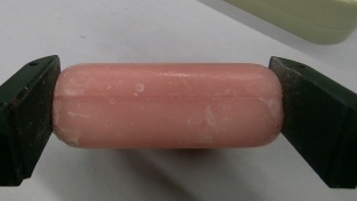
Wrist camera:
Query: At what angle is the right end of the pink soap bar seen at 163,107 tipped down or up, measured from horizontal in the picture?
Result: 1° down
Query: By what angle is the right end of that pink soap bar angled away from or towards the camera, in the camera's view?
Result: 5° away
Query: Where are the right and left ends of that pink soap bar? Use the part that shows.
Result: 282,109 and 53,106
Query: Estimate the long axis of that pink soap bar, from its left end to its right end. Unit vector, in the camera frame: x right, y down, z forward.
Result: (0.99, 0.00, 0.13)
